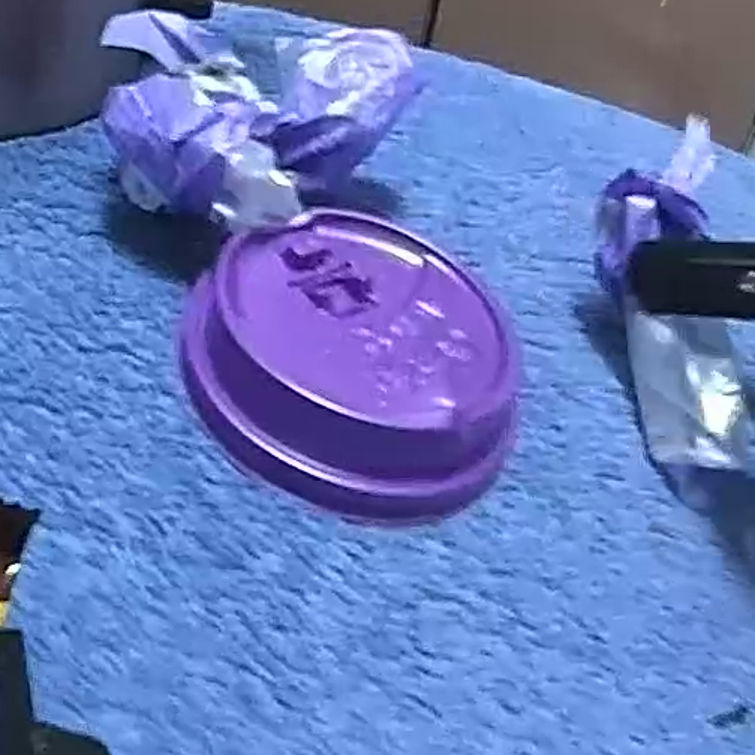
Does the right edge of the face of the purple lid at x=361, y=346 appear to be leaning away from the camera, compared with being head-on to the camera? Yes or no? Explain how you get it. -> Normal (right, down, forward): x=0.30, y=-0.70, z=-0.64
Result: yes
